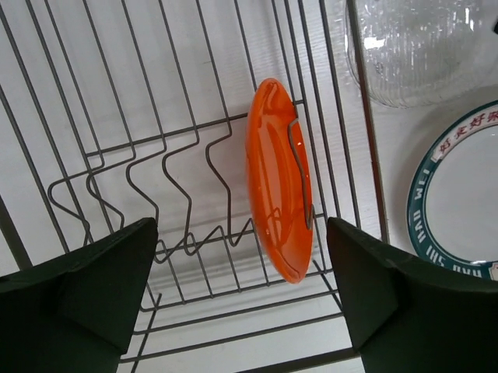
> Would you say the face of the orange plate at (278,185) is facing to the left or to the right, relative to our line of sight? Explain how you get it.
Normal (right, down, forward): (0.90, -0.11, -0.43)
Result: right
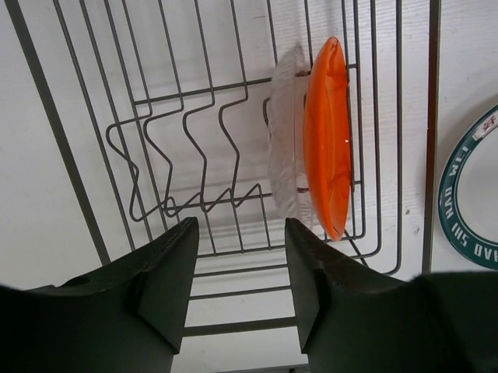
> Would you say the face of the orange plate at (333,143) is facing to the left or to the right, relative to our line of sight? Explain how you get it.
Normal (right, down, forward): (0.89, 0.03, -0.45)
Result: right
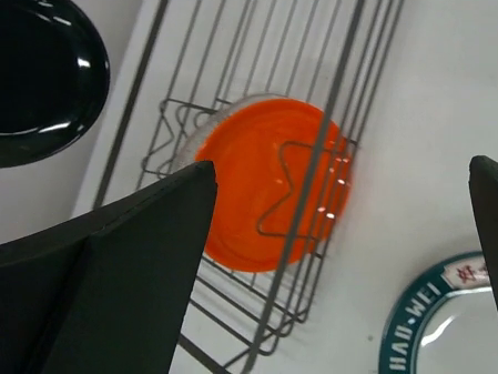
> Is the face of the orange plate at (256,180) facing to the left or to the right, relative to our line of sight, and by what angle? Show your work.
Normal (right, down, forward): (0.32, 0.27, -0.91)
Result: right by 20°
